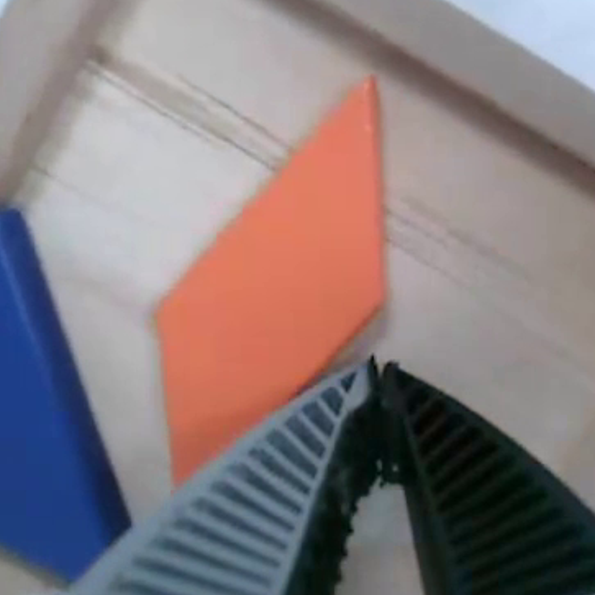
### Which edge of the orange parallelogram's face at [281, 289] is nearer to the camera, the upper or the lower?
The upper edge

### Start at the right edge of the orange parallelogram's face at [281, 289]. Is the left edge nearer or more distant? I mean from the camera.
More distant

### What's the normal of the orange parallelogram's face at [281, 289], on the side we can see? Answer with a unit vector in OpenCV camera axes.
[-0.19, 0.20, -0.96]

